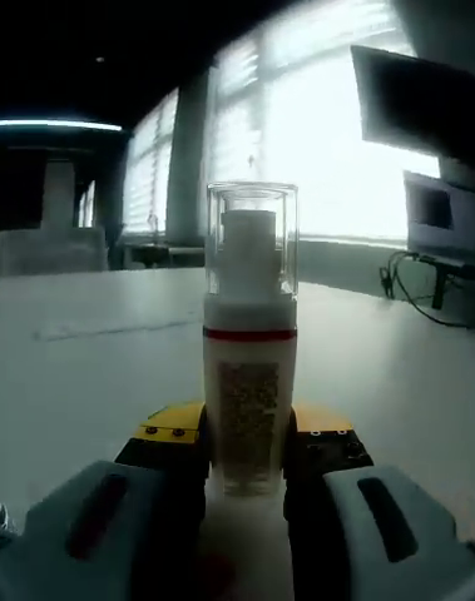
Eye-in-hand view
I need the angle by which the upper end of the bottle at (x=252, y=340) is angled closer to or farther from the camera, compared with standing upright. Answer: Farther from the camera by 5 degrees.
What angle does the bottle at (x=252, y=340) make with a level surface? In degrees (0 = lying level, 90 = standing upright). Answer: 85 degrees.
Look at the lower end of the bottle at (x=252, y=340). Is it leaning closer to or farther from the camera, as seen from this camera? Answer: Farther from the camera.
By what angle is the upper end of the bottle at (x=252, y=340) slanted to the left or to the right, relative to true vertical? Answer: To the left by 3 degrees.
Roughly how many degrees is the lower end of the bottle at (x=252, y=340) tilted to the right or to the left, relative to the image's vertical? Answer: To the left by 1 degree.
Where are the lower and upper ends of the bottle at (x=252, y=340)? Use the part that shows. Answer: (x=247, y=495) and (x=253, y=182)
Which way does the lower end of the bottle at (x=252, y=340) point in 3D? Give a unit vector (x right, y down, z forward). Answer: (0.00, 0.99, 0.14)
